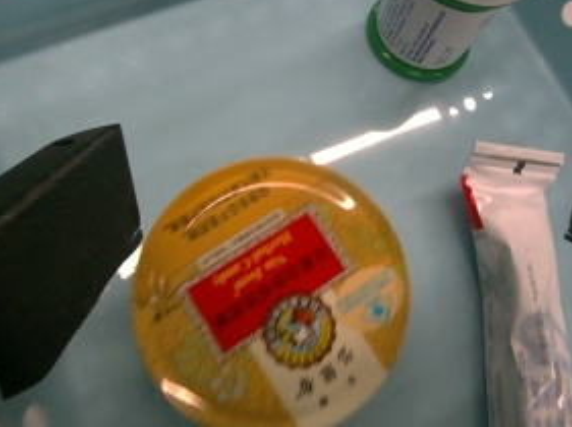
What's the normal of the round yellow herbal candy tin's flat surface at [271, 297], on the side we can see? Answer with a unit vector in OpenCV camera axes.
x=0.04, y=-0.18, z=-0.98

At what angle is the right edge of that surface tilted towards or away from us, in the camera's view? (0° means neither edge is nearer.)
1 deg away.

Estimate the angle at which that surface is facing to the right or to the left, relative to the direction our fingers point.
8 deg right.

